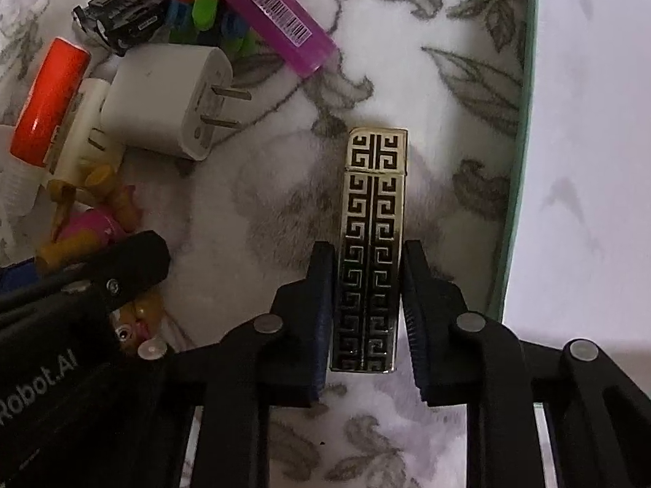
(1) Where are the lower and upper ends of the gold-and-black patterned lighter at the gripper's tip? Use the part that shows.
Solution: (x=363, y=372) and (x=374, y=127)
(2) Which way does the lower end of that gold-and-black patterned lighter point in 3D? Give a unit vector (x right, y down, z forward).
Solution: x=-0.06, y=1.00, z=-0.02
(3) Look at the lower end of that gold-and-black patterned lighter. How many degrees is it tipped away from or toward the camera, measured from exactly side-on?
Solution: 0°
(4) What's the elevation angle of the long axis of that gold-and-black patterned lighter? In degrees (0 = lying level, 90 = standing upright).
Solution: 1°
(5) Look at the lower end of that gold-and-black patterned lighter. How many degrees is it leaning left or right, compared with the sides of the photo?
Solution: left by 2°
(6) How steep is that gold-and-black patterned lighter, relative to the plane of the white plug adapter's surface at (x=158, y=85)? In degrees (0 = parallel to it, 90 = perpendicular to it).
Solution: 0°
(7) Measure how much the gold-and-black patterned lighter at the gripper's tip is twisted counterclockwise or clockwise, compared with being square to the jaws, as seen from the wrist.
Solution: clockwise by 3°
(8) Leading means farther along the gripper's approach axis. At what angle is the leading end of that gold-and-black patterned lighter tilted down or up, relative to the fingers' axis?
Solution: up by 61°
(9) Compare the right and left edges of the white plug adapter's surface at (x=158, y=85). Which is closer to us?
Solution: the right edge
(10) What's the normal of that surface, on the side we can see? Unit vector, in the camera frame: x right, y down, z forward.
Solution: x=-0.14, y=-0.03, z=-0.99
